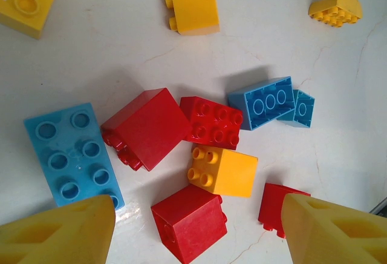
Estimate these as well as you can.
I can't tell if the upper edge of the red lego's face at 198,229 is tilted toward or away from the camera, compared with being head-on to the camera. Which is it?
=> Toward
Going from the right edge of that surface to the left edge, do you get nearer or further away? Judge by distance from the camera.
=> Nearer
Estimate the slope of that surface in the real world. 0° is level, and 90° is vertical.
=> 1°
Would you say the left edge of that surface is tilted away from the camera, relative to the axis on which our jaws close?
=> No
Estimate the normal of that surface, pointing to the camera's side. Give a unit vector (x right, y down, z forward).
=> x=0.56, y=0.07, z=-0.83
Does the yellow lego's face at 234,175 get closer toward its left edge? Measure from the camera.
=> Yes
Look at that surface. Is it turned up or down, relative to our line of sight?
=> Down
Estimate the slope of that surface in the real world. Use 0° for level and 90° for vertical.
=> 0°
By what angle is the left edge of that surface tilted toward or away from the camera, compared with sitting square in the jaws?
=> 35° toward
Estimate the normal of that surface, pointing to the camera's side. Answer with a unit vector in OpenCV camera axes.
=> x=0.56, y=0.08, z=-0.82
